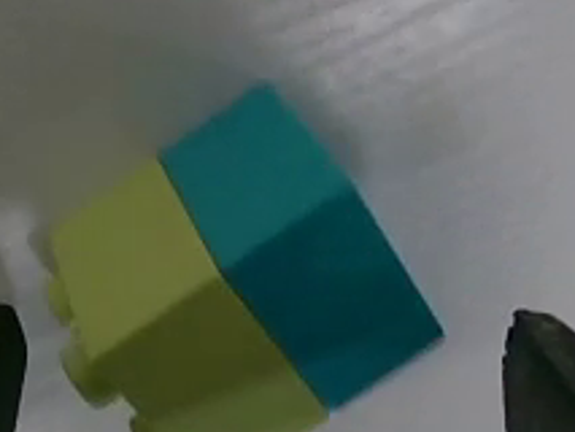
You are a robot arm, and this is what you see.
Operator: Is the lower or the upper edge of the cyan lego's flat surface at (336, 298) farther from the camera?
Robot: The lower edge.
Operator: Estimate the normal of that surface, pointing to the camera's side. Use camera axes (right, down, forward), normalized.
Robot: x=0.31, y=0.41, z=-0.86
